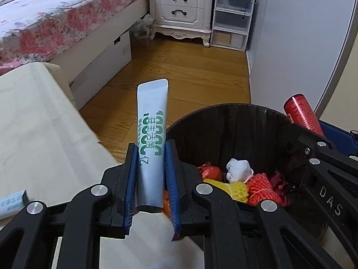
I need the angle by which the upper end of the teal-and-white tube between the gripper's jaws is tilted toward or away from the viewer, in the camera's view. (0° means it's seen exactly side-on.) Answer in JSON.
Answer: {"direction": "away", "degrees": 31}
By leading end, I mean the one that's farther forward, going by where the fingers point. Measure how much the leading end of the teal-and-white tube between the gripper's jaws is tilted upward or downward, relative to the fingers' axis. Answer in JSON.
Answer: {"direction": "up", "degrees": 34}
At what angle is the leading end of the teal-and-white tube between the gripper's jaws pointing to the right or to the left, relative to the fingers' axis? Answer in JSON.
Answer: {"direction": "right", "degrees": 3}
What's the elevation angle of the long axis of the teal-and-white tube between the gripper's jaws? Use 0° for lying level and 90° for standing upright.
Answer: 10 deg
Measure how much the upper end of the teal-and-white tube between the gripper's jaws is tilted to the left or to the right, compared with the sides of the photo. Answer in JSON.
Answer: {"direction": "right", "degrees": 2}
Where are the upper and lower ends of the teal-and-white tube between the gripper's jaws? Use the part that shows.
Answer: (153, 78) and (148, 212)
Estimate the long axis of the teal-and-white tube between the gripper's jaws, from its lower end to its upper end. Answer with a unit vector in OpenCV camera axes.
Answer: x=-0.04, y=-0.86, z=0.51
